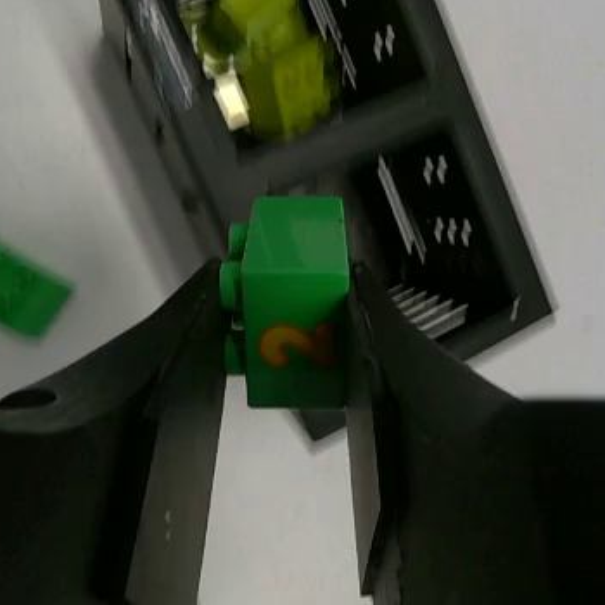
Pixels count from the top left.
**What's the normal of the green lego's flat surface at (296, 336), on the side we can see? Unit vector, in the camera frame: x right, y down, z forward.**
[-0.03, 0.46, -0.89]

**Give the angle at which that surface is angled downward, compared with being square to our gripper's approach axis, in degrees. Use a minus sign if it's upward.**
-32

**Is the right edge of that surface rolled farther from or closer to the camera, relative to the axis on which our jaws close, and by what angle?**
0°

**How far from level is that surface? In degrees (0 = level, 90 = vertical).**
24°

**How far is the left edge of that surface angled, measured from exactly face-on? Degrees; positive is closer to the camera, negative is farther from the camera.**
-2

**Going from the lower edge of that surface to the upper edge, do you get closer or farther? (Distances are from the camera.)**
closer

